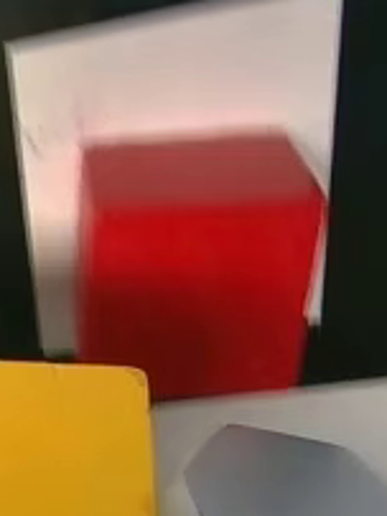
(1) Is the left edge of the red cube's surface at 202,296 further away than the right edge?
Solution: no
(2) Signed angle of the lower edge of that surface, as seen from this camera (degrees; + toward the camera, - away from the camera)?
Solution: -29
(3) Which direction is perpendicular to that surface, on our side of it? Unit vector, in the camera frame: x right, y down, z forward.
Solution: [0.13, 0.44, -0.89]
